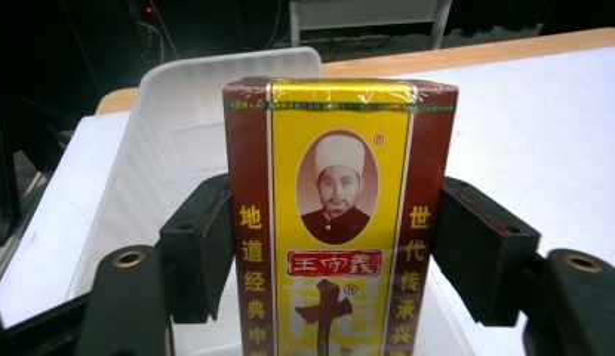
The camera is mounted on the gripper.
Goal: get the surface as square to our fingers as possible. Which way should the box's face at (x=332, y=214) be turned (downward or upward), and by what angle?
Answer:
0 degrees
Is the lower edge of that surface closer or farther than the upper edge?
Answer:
Farther
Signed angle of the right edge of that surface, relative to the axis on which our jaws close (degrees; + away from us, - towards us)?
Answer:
0
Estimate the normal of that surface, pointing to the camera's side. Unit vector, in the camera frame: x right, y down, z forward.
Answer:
(0.03, 0.31, -0.95)
